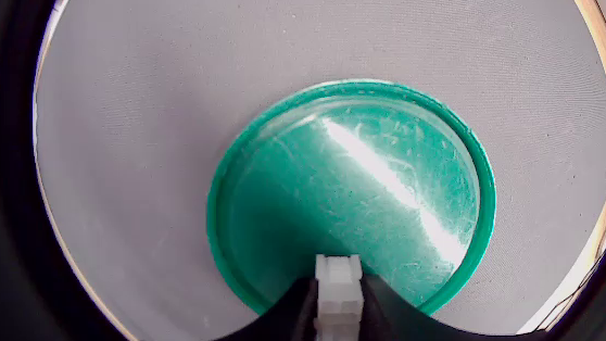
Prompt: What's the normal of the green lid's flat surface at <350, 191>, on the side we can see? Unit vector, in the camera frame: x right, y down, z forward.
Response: [-0.05, 0.14, -0.99]

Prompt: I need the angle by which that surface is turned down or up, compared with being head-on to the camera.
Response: Down by 12 degrees.

